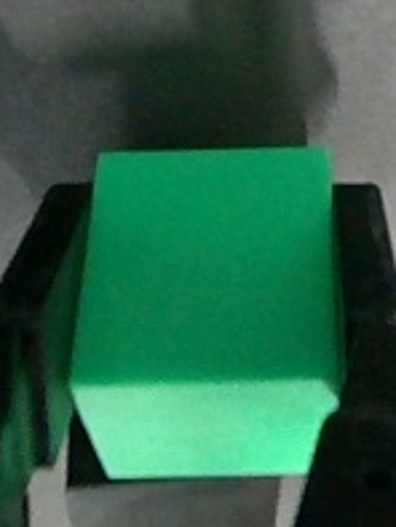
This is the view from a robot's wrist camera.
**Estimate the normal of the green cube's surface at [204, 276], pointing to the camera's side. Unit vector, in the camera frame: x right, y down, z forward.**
[-0.10, -0.49, -0.87]

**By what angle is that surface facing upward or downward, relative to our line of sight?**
29° upward.

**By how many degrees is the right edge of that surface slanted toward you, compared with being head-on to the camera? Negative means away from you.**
6

